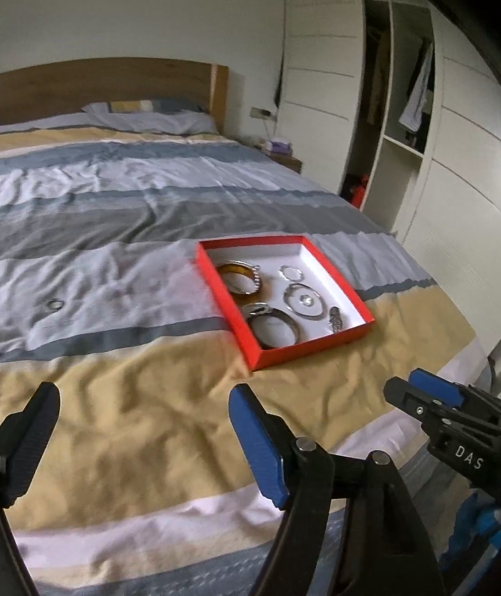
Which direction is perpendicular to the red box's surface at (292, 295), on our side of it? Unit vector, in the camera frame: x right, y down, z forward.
x=0.27, y=-0.72, z=-0.64

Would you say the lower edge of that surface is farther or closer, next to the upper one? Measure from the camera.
closer

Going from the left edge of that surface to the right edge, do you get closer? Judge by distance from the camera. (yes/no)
no

